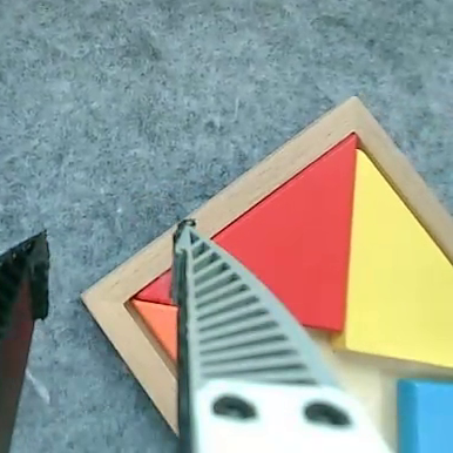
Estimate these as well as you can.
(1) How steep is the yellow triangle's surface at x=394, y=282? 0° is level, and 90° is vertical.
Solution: 0 deg
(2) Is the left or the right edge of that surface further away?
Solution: Right
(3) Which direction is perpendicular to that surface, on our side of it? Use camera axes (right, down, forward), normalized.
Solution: (0.33, -0.10, -0.94)
